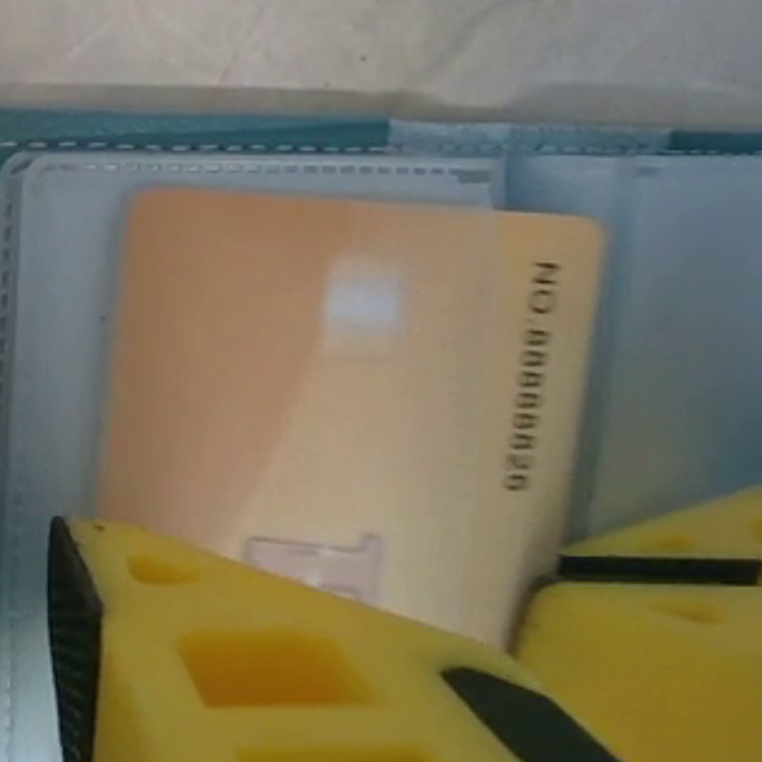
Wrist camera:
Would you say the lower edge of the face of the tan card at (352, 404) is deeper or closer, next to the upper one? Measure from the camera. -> Deeper.
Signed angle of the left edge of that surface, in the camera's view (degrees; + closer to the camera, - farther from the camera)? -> 34
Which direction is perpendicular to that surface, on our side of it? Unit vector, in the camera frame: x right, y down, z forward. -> (0.55, 0.26, -0.79)
